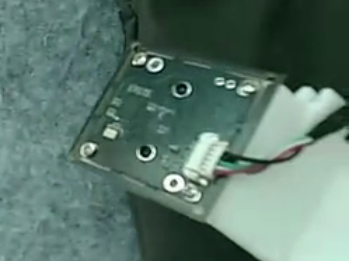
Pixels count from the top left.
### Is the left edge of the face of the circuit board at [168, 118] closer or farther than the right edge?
farther

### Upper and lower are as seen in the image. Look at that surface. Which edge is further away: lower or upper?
upper

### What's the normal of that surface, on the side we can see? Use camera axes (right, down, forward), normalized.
x=-0.27, y=-0.38, z=-0.89

